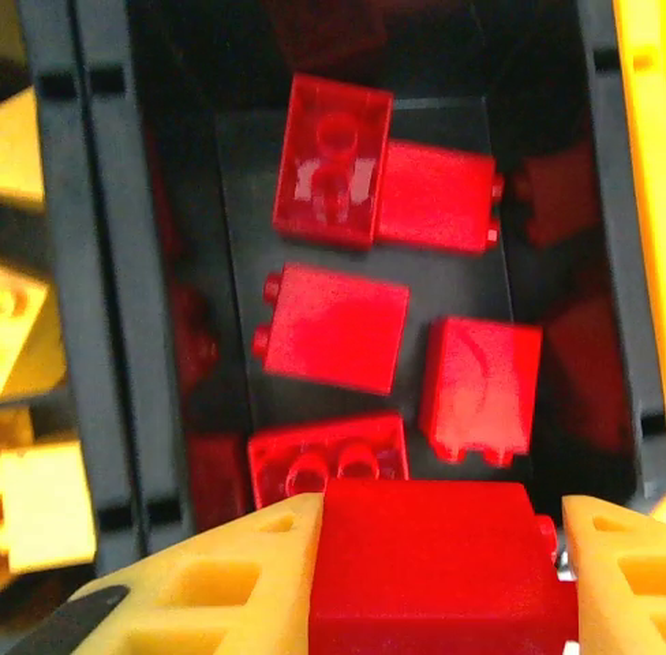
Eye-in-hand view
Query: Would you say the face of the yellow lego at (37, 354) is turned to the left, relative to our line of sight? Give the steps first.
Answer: Normal (right, down, forward): [0.92, 0.39, -0.01]
Result: no
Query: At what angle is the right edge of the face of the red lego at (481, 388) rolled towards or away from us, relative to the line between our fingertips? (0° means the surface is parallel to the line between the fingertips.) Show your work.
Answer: Normal (right, down, forward): [-0.06, -0.02, -1.00]
Line between the fingertips: [0.98, -0.02, -0.21]
Result: away from us by 9°
